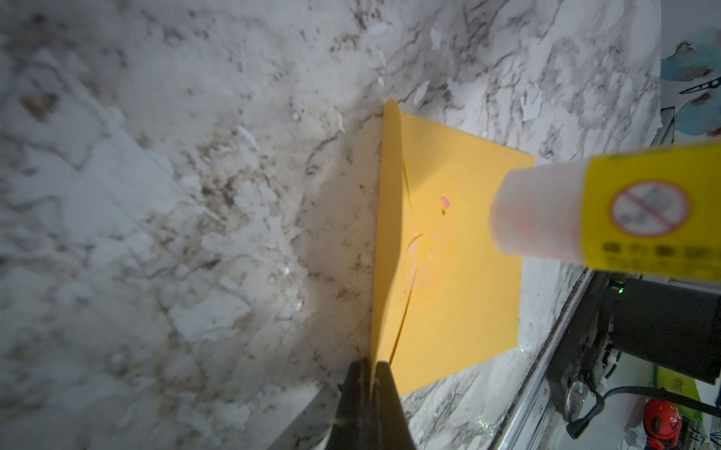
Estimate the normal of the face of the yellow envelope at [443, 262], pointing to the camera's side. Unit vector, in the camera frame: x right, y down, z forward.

[0.53, 0.10, -0.85]

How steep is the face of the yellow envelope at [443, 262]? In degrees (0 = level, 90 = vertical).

0°

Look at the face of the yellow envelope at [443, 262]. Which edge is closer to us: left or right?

the left edge

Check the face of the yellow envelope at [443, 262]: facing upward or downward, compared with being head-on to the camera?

downward

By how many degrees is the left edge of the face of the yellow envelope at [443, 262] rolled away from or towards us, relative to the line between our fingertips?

towards us by 33°

